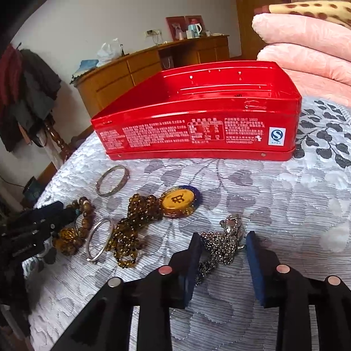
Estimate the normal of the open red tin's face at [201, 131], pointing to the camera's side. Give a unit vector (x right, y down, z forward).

x=-0.32, y=0.71, z=-0.62

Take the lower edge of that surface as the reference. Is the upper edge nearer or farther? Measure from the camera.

Nearer

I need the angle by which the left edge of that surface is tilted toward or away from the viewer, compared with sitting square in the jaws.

9° away

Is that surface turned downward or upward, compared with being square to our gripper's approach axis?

Down

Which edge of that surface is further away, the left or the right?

Left

